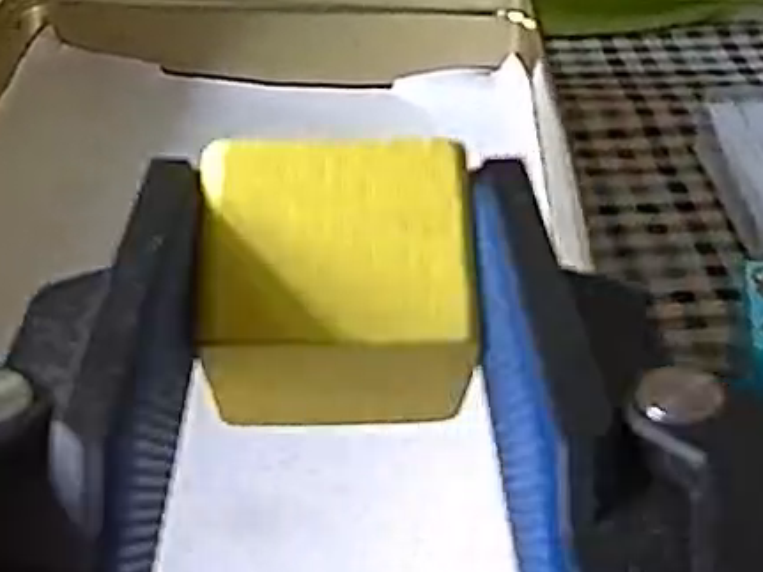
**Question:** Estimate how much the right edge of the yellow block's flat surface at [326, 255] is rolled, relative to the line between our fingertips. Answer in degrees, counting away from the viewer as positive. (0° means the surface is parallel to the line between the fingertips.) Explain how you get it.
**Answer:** Normal (right, down, forward): [0.04, -0.23, -0.97]
Line between the fingertips: [1.00, -0.01, 0.06]
Result: -1

